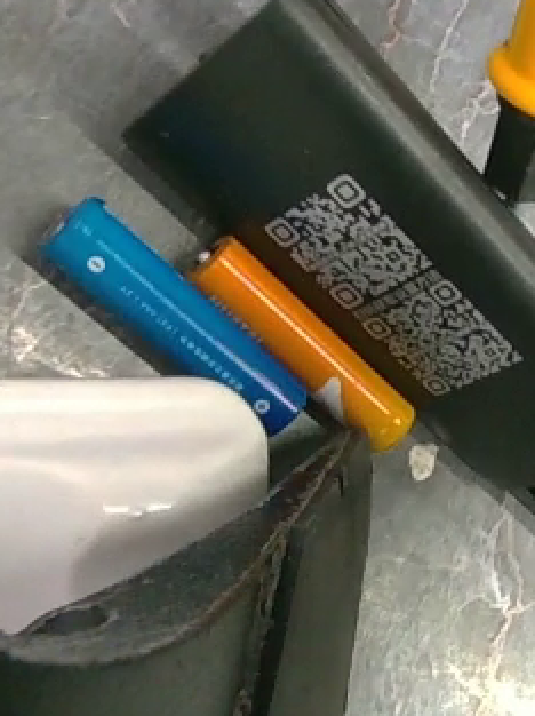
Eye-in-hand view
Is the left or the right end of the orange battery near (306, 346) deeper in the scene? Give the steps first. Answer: Ends: left (209, 250); right (400, 439)
Axis, right to left (right, down, forward): (-0.69, -0.68, -0.27)
Result: Right
